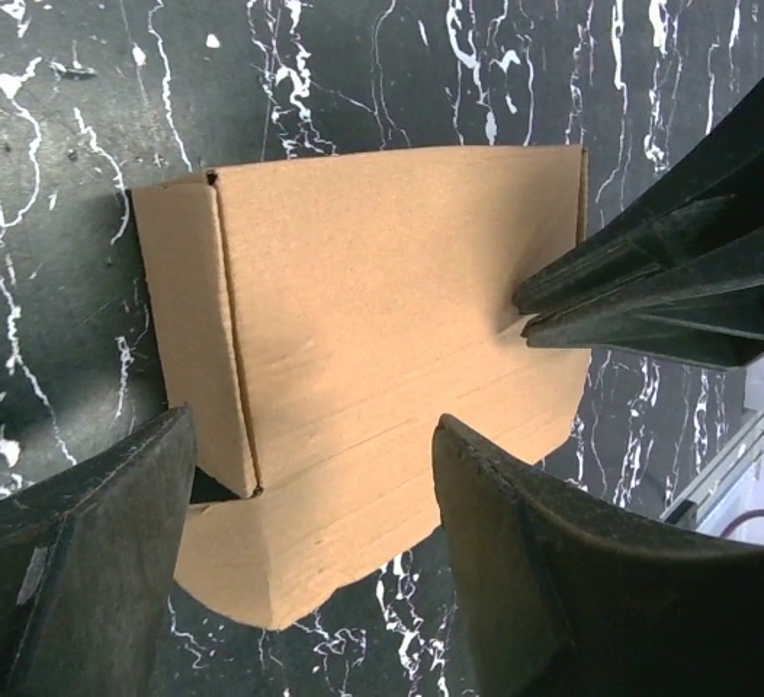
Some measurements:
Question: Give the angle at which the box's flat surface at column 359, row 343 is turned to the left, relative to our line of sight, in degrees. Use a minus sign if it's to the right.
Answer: -42

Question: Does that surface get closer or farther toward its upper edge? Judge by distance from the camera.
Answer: Closer.

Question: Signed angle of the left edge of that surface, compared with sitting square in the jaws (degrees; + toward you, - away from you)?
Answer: 38

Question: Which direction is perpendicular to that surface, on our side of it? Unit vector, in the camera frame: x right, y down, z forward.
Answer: (0.69, 0.17, -0.71)

